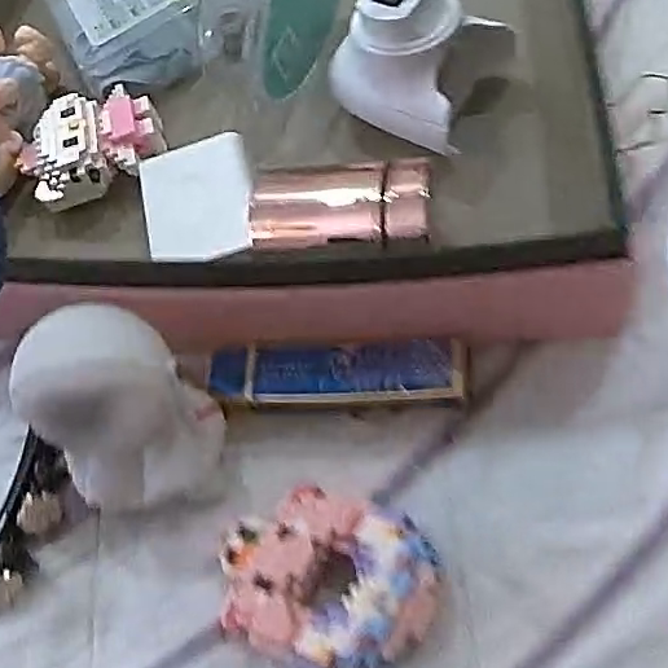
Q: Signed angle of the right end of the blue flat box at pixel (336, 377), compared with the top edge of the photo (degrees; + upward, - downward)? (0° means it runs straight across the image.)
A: 1
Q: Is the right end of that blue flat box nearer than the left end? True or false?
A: true
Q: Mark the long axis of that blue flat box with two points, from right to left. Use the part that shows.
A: (468, 371) and (205, 377)
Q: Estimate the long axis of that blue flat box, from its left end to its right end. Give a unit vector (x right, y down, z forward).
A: x=0.97, y=-0.03, z=-0.25
